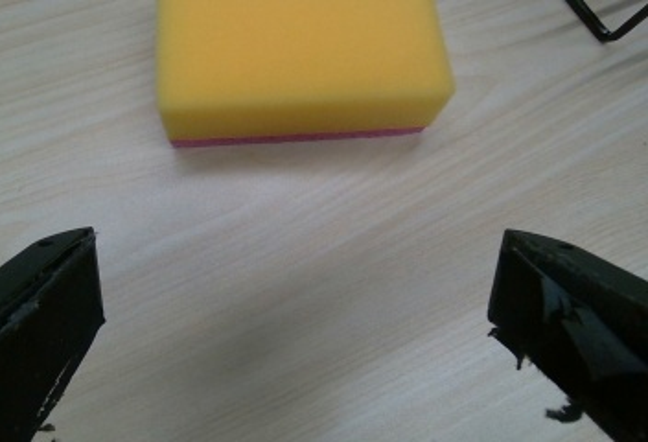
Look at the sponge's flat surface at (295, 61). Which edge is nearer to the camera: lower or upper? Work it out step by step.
Normal (right, down, forward): (0.17, -0.26, -0.95)
Result: The lower edge.
